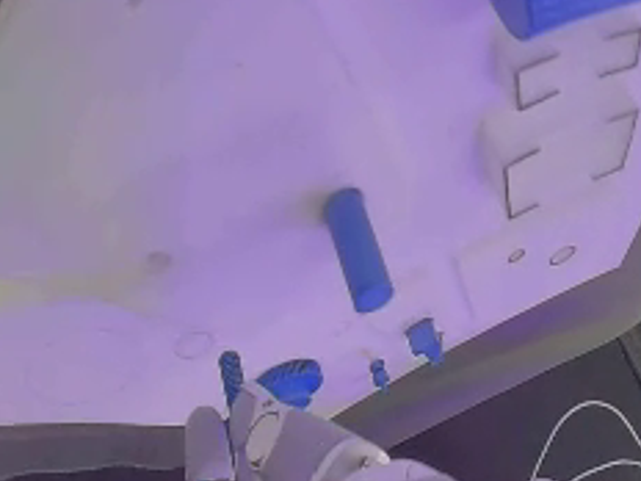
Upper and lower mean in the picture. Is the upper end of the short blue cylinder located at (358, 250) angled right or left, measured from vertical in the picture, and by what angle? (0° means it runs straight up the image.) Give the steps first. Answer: Ends: upper (337, 190); lower (376, 309)
Result: 18° left
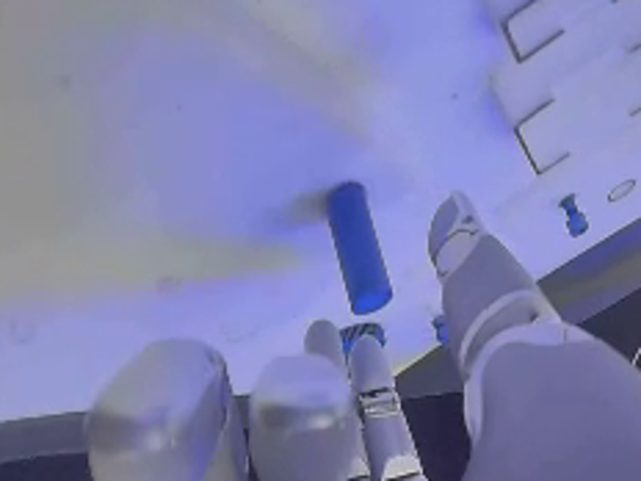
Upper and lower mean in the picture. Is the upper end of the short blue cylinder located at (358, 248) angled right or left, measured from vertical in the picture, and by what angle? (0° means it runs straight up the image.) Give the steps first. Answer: Ends: upper (341, 184); lower (374, 311)
Result: 15° left
